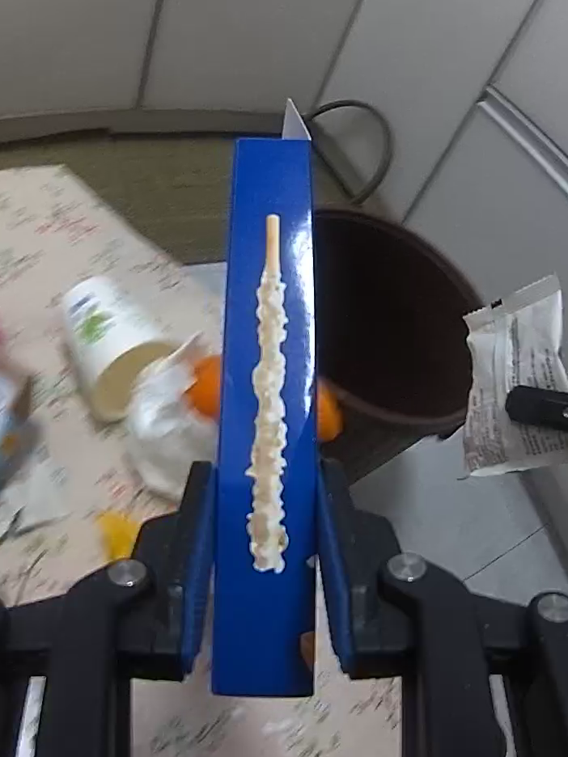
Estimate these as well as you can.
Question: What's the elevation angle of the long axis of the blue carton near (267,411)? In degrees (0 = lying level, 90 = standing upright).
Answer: 14°

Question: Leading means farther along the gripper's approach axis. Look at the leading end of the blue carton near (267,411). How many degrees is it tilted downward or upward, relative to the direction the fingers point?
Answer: 54° upward

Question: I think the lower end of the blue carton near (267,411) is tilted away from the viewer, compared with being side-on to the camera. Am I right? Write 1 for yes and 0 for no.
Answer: 0

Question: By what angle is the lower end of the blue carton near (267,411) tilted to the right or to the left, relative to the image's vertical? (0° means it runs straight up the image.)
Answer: 1° to the left

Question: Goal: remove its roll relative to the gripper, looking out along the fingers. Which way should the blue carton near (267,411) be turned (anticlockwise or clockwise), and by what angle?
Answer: Turn it 1° anticlockwise

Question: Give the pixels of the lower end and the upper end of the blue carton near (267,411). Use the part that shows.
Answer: (260,696) and (272,124)

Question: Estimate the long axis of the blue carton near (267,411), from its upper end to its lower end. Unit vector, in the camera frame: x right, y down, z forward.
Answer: x=-0.01, y=0.95, z=-0.31

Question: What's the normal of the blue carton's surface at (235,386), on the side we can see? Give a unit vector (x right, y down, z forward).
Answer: x=0.00, y=-0.30, z=-0.95

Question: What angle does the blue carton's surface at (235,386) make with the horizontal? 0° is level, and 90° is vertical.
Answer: 24°

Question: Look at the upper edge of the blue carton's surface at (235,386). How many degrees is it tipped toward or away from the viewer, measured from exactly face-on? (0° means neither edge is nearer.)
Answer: 17° away from the viewer

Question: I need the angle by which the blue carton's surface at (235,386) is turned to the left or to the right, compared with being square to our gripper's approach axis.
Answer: 4° to the left

